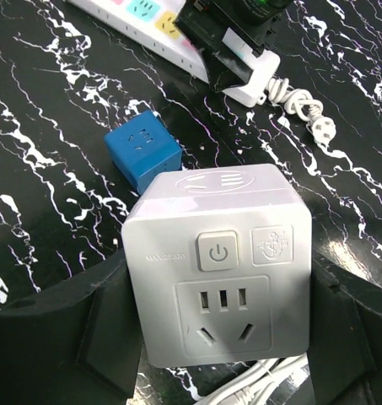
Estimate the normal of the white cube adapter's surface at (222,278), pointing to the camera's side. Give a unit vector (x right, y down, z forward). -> (-0.08, 0.27, -0.96)
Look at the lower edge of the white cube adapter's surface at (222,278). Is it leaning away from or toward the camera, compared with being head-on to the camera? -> Away
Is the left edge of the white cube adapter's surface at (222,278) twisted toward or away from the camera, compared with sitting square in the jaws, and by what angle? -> Toward by 2°
